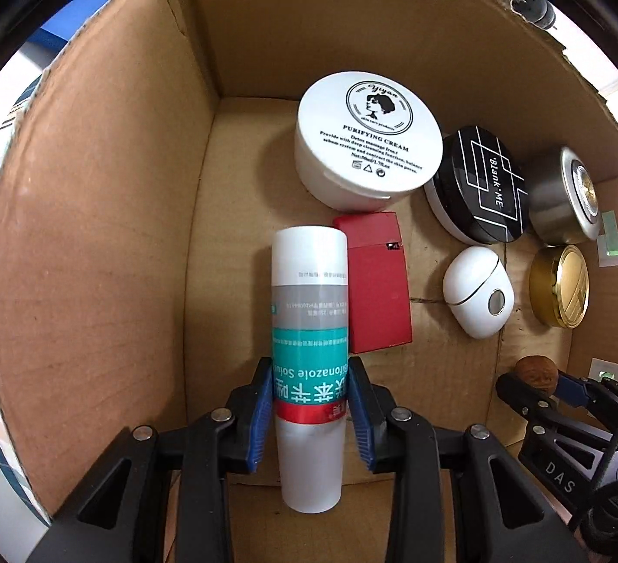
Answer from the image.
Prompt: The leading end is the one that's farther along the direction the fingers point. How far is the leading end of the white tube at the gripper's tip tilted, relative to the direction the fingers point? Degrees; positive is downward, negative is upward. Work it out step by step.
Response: Ends: upper (311, 226); lower (309, 513)
Axis, lower to upper (right, down, forward): x=0.00, y=-1.00, z=0.04
Fingers: x=-0.02, y=-0.21, z=0.98
Result: -75

